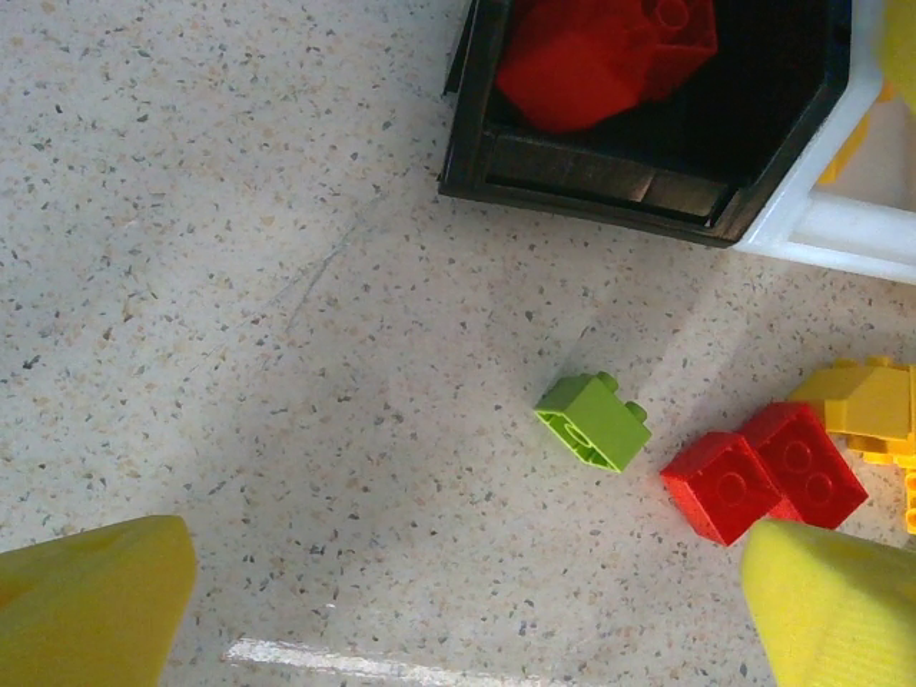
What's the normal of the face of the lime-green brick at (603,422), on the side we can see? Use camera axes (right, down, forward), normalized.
(0.20, -0.11, -0.97)

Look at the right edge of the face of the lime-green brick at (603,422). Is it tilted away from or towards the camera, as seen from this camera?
Away from the camera.

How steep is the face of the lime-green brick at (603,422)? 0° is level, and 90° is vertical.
1 degree.

